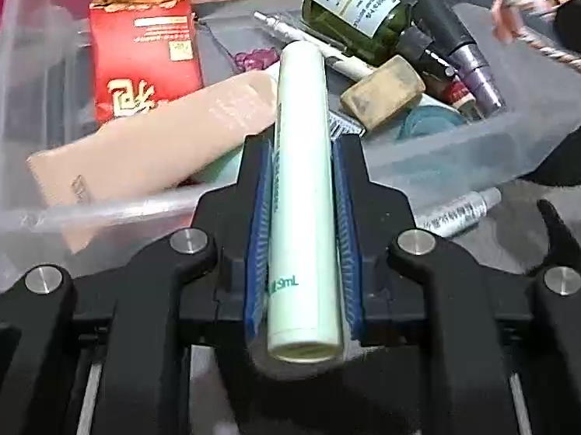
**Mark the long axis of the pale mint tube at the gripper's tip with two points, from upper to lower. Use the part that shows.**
(303, 42) and (303, 363)

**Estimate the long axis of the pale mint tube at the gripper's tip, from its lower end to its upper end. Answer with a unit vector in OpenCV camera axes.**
x=0.02, y=-0.82, z=0.58

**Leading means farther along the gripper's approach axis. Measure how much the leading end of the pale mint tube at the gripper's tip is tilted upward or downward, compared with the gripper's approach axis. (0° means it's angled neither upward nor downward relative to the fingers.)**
up by 17 degrees

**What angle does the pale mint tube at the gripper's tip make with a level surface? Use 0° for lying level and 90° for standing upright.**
9 degrees

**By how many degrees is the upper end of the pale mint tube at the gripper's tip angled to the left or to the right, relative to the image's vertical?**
0 degrees

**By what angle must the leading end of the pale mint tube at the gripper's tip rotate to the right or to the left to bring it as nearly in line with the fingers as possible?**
0 degrees

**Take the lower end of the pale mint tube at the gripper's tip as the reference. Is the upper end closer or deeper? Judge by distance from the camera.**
deeper

